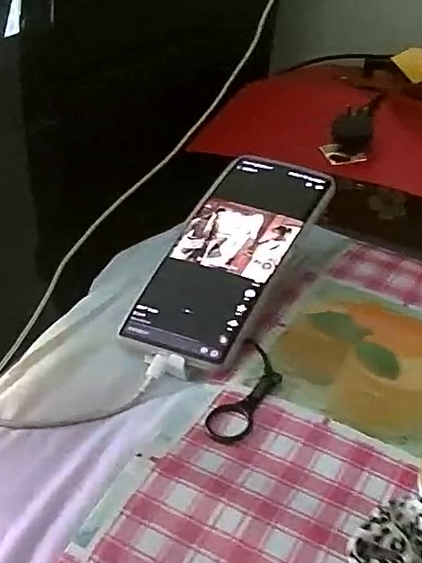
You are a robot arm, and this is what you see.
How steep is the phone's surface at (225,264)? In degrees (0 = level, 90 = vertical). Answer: 22 degrees
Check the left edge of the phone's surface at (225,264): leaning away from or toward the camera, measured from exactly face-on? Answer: away
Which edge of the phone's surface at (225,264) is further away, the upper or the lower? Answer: upper
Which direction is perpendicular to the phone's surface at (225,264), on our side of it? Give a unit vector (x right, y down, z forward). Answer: x=-0.15, y=-0.55, z=-0.82
